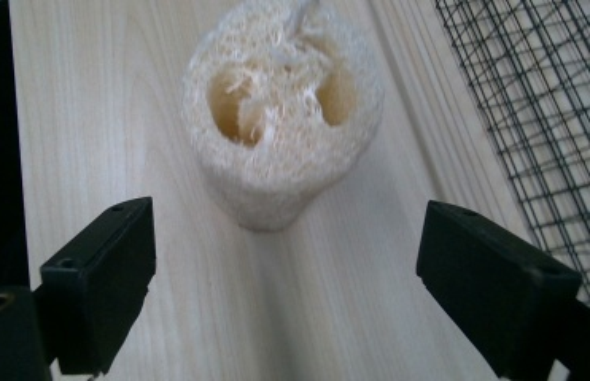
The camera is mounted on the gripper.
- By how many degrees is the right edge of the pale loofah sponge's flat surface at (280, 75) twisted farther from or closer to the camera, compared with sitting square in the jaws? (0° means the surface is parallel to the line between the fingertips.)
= 3° closer
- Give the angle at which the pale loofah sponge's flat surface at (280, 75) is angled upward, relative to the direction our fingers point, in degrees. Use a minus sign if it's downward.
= 20
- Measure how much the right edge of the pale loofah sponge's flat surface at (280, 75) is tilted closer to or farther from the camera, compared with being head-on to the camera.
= 1° farther
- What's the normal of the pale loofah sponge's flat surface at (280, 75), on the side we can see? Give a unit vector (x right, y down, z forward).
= x=0.07, y=-0.04, z=-1.00
